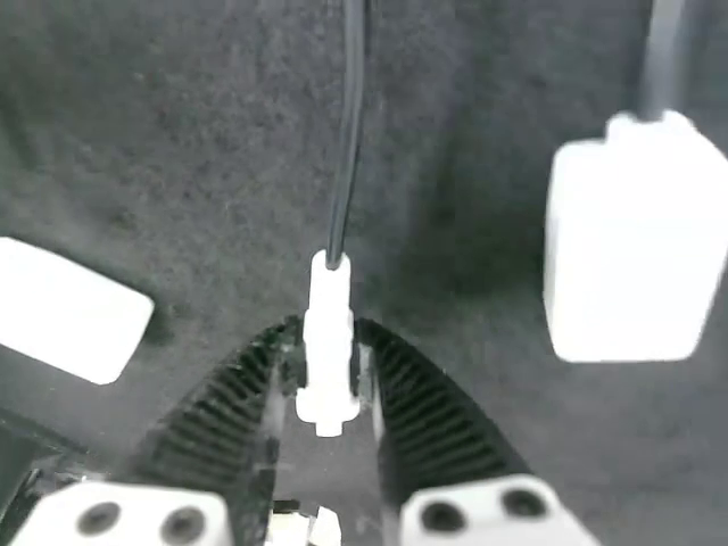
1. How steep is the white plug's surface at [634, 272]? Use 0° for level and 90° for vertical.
3 degrees
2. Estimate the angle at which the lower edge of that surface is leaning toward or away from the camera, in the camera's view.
44 degrees away from the camera
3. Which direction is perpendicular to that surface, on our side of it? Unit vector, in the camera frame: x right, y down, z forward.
[-0.19, 0.69, -0.70]
